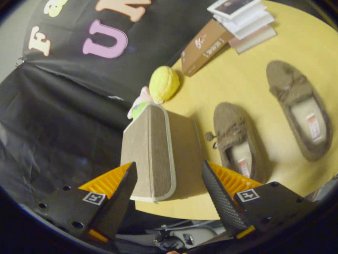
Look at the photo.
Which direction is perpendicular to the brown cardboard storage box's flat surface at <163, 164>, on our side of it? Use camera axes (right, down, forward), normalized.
[0.60, -0.46, -0.66]
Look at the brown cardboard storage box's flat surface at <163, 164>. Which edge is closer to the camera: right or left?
Left
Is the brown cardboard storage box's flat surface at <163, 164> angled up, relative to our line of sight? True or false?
True
